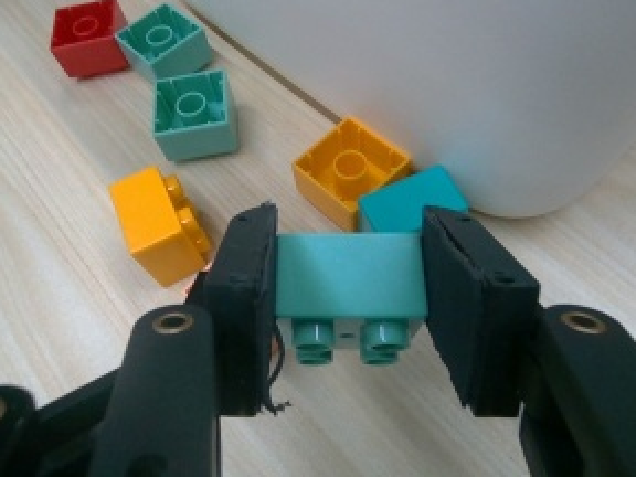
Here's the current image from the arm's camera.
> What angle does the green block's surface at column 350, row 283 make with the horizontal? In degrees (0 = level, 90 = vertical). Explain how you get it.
Normal (right, down, forward): [0.02, -0.38, -0.93]
Up: [-0.08, -0.44, -0.89]
Result: 7°.
